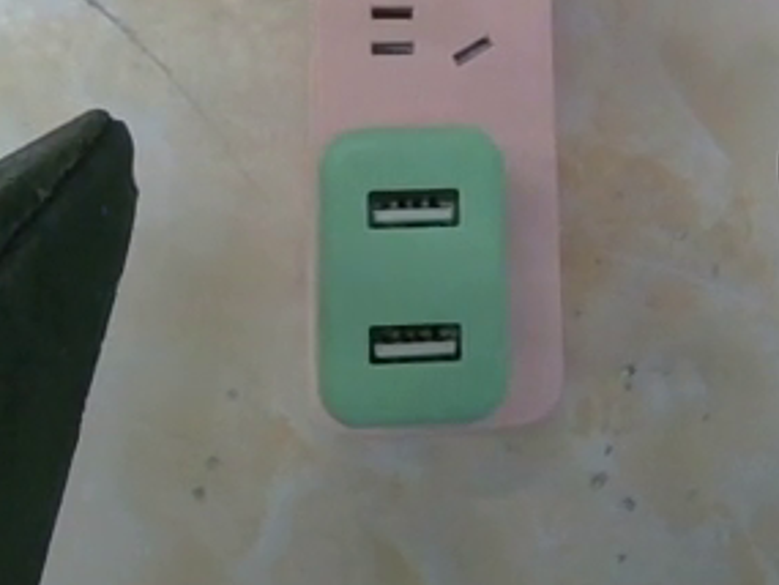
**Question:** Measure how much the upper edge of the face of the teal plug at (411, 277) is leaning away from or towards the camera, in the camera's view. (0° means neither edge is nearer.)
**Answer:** 4 deg towards the camera

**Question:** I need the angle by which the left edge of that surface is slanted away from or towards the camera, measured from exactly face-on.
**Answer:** 3 deg towards the camera

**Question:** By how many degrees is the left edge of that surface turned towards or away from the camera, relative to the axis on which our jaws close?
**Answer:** 6 deg towards the camera

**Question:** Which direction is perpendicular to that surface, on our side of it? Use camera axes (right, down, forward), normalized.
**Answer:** (0.03, 0.09, -1.00)

